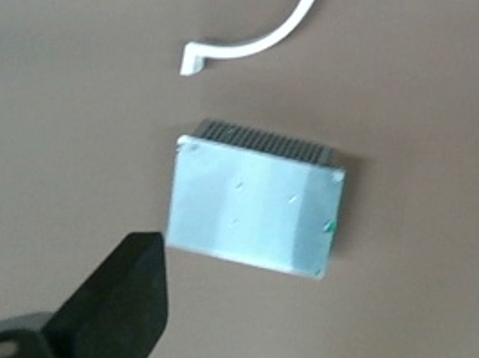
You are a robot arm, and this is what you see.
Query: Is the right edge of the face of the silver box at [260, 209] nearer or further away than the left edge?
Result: nearer
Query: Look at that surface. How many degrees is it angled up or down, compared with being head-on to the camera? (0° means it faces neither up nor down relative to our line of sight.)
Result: down by 30°
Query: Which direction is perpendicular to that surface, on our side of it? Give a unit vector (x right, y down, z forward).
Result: x=-0.27, y=0.45, z=-0.85
